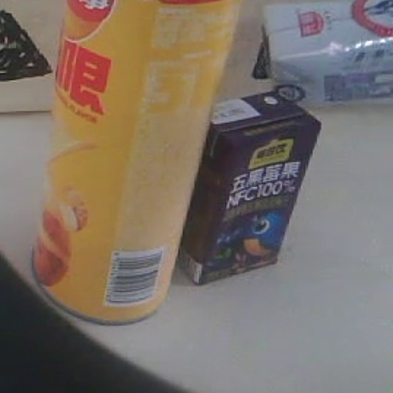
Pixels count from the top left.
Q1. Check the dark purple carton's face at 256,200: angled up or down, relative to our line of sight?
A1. down

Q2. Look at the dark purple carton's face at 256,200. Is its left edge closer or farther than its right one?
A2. closer

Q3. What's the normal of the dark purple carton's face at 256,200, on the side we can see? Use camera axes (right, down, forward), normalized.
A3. (0.57, 0.62, -0.54)

